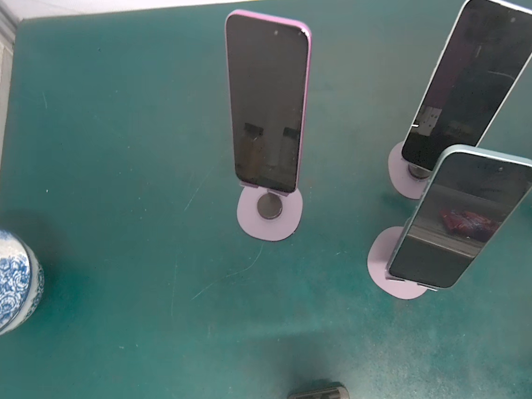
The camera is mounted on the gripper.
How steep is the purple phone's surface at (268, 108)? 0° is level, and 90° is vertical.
65 degrees
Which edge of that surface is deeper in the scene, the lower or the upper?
the lower edge
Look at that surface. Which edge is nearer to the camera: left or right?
the right edge
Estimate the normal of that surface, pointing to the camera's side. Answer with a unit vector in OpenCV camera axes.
x=-0.30, y=0.61, z=-0.73
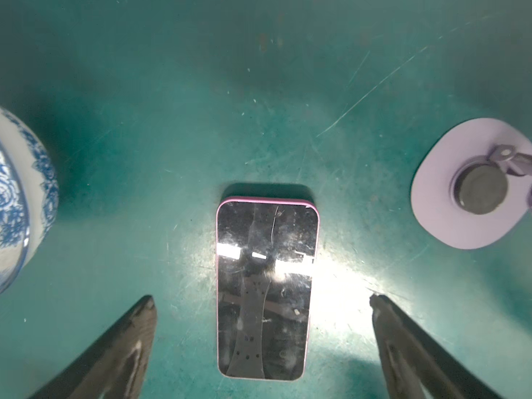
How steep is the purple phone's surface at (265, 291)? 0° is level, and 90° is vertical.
2 degrees
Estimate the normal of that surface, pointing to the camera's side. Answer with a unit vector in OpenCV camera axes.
x=-0.05, y=0.35, z=-0.93
